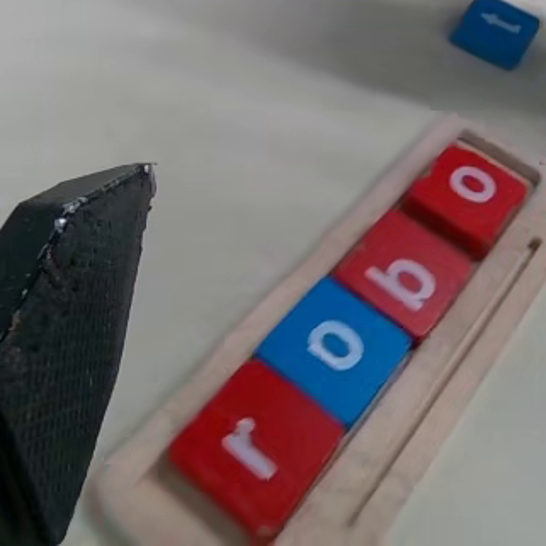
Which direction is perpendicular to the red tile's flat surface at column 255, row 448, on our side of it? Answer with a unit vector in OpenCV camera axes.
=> (0.09, -0.49, -0.87)
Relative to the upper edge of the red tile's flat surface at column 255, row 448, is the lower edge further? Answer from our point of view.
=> no
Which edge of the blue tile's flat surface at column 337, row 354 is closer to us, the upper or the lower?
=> the lower edge
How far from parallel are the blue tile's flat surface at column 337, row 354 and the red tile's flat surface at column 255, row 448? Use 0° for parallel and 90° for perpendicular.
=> 1°
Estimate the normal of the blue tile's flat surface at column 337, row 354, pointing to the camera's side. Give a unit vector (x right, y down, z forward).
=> (0.10, -0.51, -0.86)
